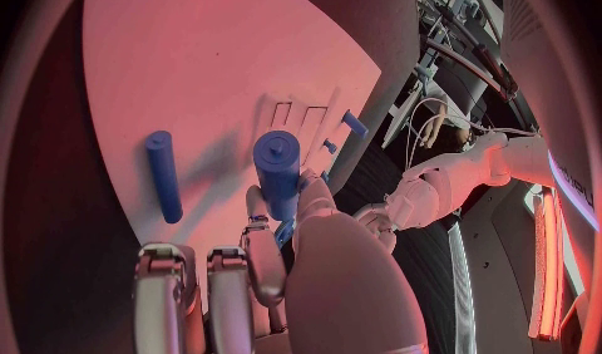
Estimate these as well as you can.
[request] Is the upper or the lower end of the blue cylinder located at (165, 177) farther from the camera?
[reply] The lower end
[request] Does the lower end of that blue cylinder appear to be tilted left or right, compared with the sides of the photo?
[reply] Right
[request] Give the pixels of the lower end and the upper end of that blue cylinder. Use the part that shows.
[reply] (175, 222) and (157, 131)
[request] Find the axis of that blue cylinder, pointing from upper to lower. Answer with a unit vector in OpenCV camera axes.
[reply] (-0.32, 0.78, 0.53)
